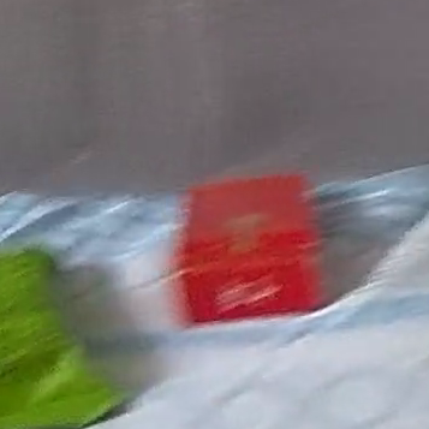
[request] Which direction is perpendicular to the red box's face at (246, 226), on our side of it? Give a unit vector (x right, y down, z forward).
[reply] (-0.15, -0.90, -0.40)
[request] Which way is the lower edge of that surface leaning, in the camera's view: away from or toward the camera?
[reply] toward
